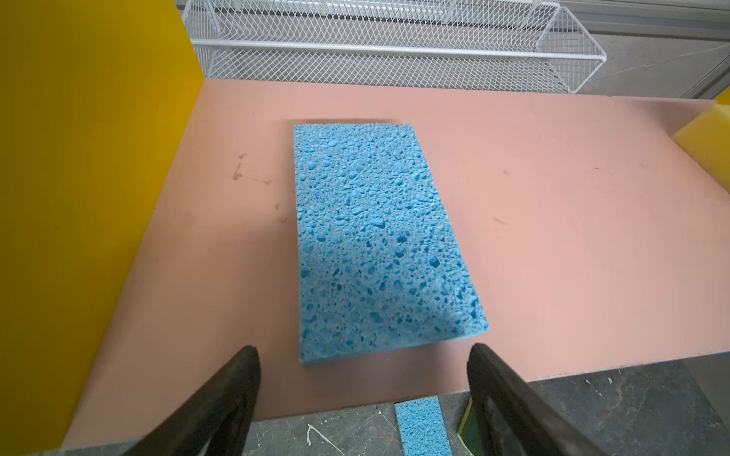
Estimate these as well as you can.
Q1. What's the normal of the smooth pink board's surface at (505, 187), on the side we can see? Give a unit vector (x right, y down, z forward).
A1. (0.11, -0.52, -0.85)

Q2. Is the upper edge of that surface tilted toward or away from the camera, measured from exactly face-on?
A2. away

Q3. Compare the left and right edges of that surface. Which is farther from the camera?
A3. right

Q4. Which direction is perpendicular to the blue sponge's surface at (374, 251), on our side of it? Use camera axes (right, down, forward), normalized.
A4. (0.11, -0.51, -0.85)

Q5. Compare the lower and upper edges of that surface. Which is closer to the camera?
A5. lower

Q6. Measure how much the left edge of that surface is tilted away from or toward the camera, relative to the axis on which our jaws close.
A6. toward by 6 deg

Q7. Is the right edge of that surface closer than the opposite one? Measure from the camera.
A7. no

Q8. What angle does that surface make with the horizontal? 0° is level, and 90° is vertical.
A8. 0 deg

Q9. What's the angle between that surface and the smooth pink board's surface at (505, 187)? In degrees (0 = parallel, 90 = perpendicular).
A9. 0 deg

